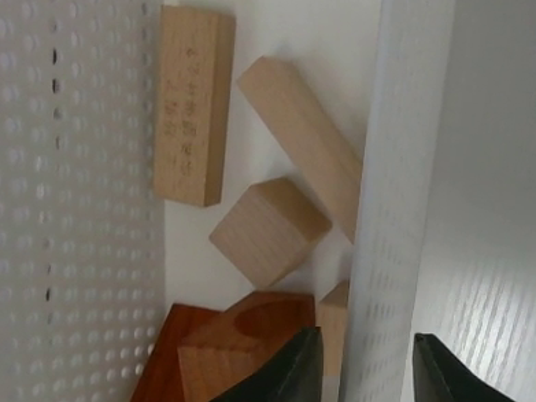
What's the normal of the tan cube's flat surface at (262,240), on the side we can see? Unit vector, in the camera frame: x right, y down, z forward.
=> (-0.42, 0.16, -0.90)
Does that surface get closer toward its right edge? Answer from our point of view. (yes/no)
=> yes
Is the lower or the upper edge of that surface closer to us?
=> upper
